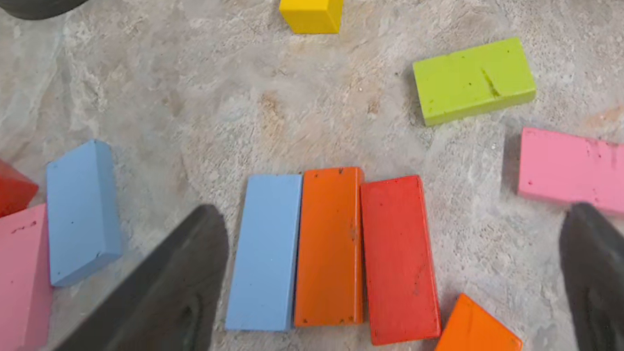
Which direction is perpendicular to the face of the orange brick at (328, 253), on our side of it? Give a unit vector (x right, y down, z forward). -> x=-0.32, y=-0.20, z=-0.93
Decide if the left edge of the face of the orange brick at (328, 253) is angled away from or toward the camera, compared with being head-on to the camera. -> Away.
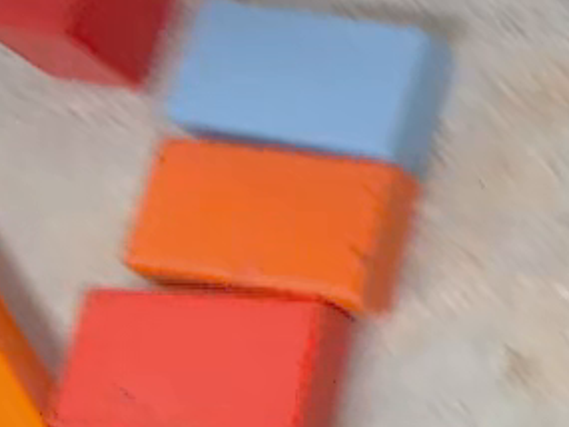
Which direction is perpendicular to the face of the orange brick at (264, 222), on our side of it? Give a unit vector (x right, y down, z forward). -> x=-0.51, y=-0.31, z=-0.80
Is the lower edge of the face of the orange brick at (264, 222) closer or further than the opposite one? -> Closer.
